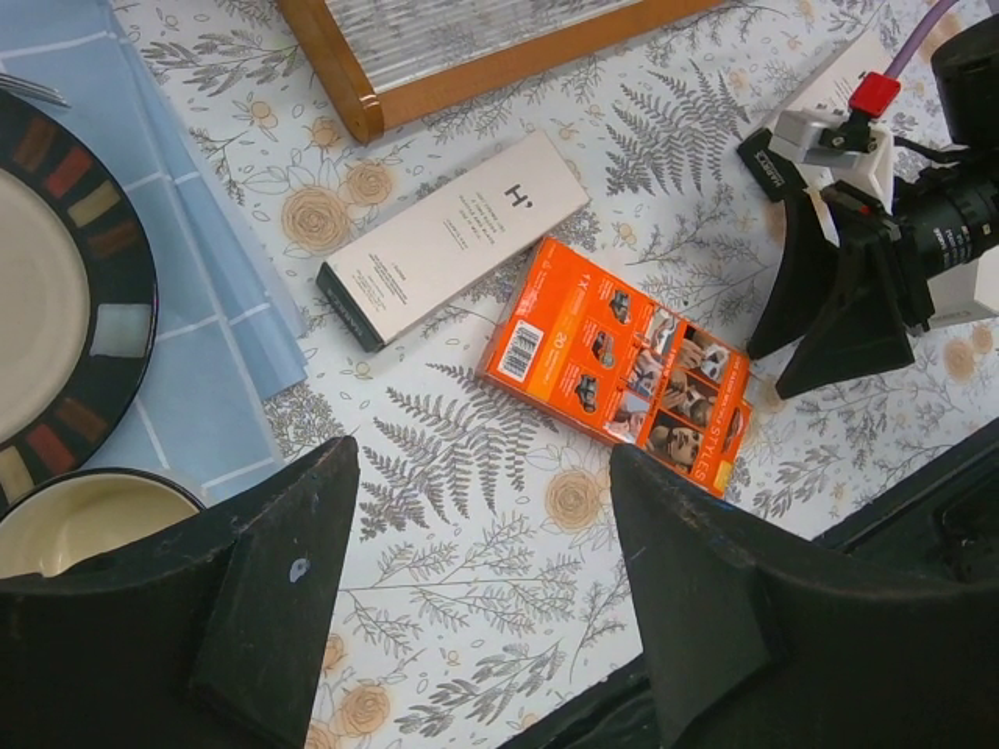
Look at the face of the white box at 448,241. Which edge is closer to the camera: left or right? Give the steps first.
Normal (right, down, forward): (0.37, -0.11, -0.92)
Result: left
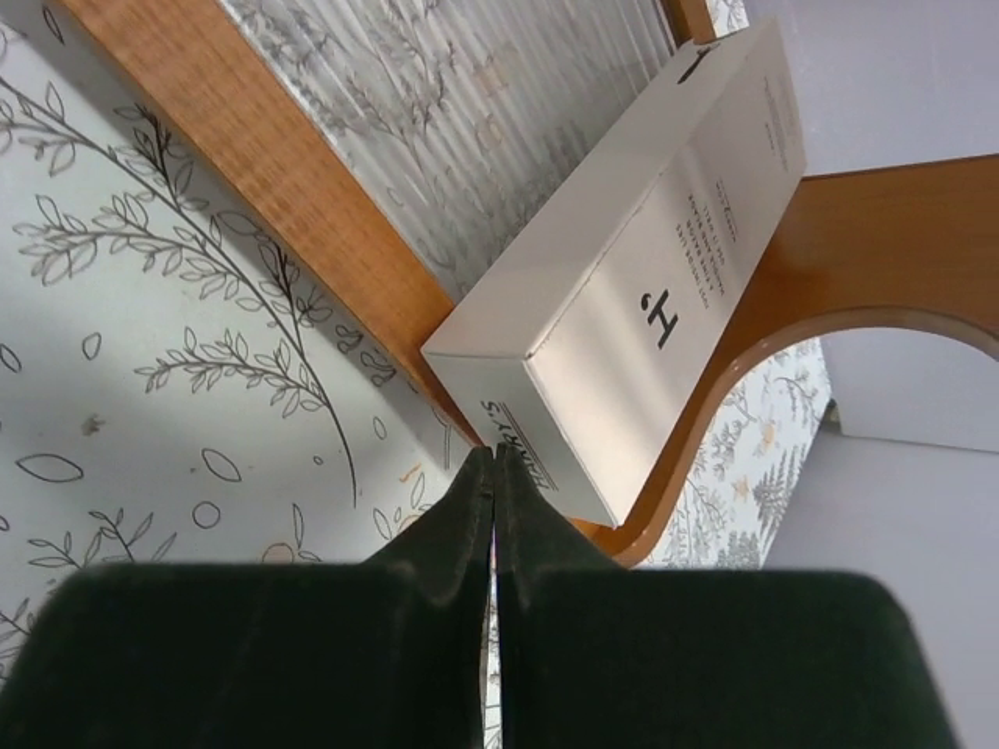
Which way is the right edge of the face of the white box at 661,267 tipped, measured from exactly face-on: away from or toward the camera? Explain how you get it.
Normal (right, down, forward): (0.71, 0.05, -0.70)
Result: away
